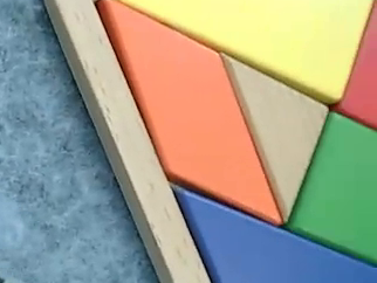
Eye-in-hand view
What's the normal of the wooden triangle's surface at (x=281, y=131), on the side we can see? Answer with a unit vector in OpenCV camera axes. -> x=0.45, y=-0.16, z=-0.88
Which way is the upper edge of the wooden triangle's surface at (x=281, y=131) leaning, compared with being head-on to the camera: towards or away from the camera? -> Away.
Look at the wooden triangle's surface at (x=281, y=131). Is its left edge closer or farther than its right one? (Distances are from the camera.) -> Closer.
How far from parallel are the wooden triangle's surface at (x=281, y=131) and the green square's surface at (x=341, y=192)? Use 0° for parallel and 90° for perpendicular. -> 1°.
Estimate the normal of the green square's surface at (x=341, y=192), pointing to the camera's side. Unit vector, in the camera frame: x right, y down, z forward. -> x=0.44, y=-0.14, z=-0.89
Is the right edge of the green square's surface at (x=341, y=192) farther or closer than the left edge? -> Farther.
